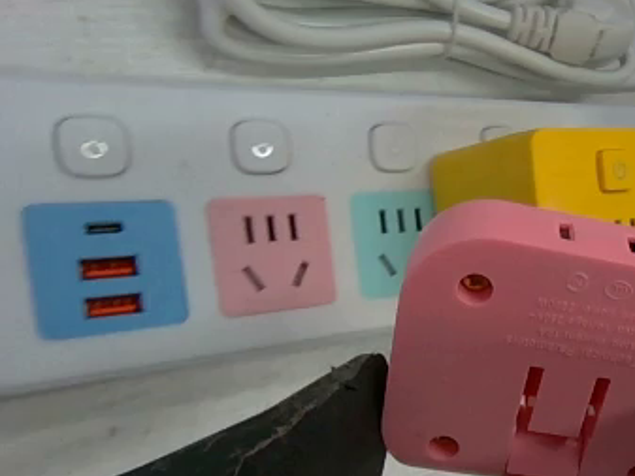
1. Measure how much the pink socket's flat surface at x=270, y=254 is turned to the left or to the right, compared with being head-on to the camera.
Right by 16 degrees
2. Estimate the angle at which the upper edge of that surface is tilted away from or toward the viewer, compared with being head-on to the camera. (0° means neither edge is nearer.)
Away by 4 degrees
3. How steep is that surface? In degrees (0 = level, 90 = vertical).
0 degrees
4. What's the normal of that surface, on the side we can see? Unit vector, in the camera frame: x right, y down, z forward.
(0.33, -0.09, -0.94)
